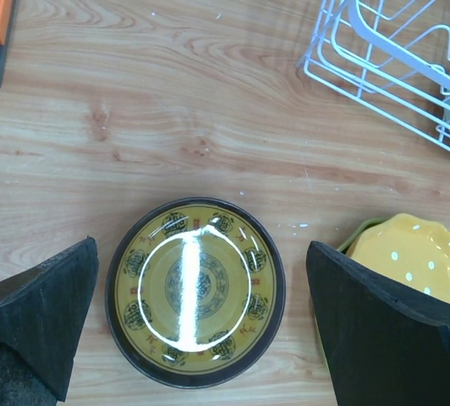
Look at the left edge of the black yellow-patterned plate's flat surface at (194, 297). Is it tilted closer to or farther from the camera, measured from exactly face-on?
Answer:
Closer
